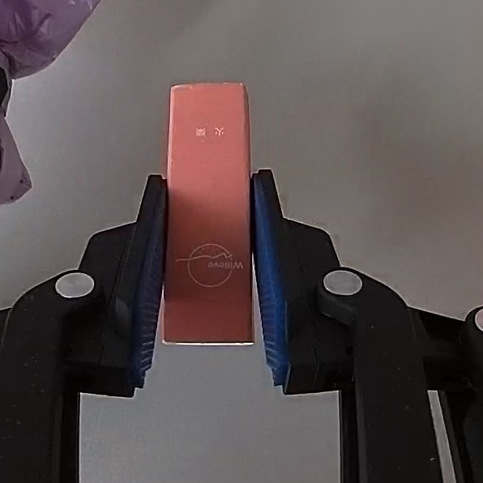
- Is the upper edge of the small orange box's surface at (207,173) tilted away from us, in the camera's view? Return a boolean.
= true
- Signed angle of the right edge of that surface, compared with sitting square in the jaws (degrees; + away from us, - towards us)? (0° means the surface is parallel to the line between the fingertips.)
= -3
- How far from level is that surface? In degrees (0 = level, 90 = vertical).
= 11 deg
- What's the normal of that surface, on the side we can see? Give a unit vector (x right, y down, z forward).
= x=0.02, y=-0.20, z=-0.98
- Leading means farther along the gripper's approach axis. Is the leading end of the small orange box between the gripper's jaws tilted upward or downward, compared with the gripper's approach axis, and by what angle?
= upward by 45 deg
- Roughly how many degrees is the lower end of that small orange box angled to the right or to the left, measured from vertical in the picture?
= 0 deg
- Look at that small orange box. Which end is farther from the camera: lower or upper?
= the upper end
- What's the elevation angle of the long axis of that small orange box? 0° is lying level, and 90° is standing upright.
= 9 deg
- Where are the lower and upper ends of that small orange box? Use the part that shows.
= (207,344) and (208,83)
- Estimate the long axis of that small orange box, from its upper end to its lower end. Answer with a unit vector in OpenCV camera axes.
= x=0.02, y=0.98, z=-0.17
